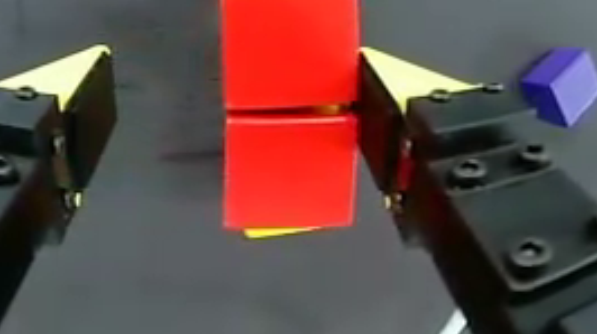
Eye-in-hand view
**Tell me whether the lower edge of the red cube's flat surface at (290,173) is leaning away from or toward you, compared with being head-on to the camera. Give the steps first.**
Normal (right, down, forward): [0.13, 0.41, -0.90]
Result: Away from me.

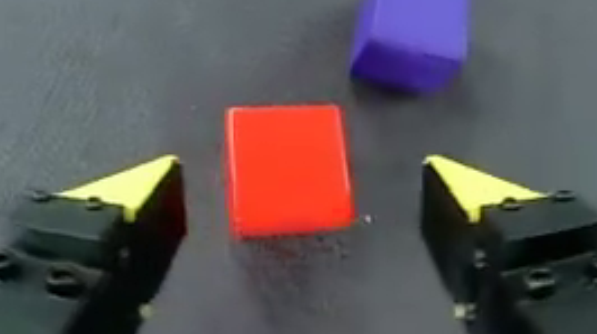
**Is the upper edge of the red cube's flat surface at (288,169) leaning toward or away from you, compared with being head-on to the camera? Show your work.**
Normal (right, down, forward): [0.14, -0.16, -0.98]
Result: Away from me.

